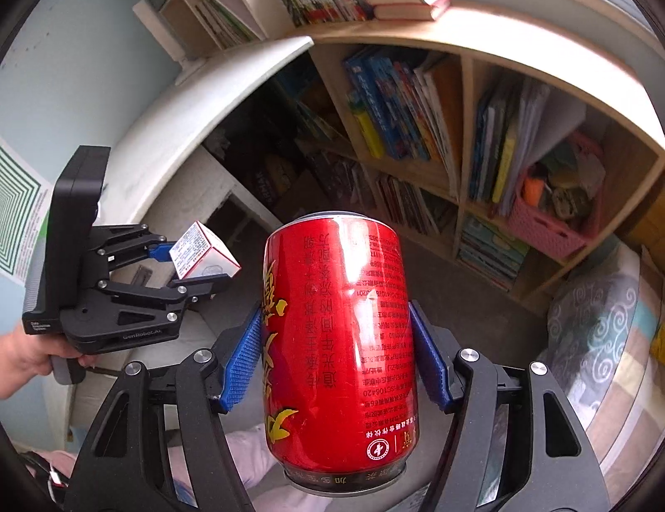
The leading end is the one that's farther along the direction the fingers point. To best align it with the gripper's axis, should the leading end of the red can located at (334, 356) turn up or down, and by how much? Turn it 47 degrees down
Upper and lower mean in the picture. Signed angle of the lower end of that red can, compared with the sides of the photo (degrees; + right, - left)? 4
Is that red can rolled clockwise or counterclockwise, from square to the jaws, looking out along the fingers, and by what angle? 6 degrees counterclockwise
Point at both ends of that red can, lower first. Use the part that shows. (346, 495) and (325, 212)
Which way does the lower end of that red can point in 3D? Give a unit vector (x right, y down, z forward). [0.07, 0.91, -0.42]
